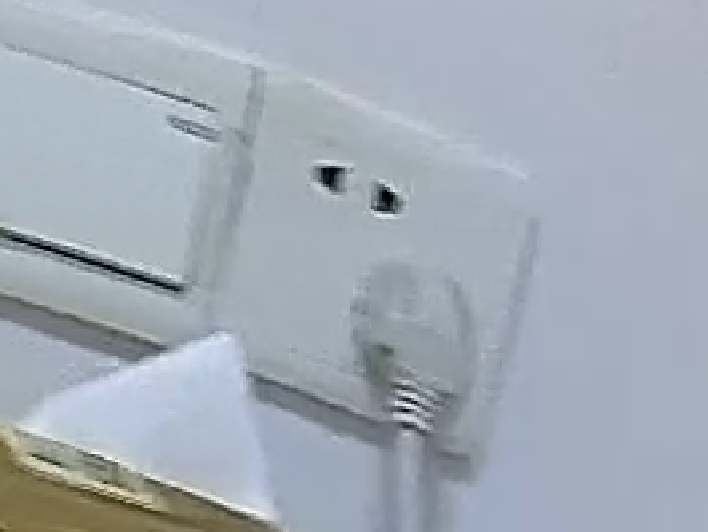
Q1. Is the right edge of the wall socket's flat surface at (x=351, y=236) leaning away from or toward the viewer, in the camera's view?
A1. away from the viewer

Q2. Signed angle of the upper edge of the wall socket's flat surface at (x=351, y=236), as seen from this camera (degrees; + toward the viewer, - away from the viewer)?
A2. 4

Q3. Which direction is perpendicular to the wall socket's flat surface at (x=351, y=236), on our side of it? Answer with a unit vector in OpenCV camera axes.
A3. [0.37, 0.08, -0.93]

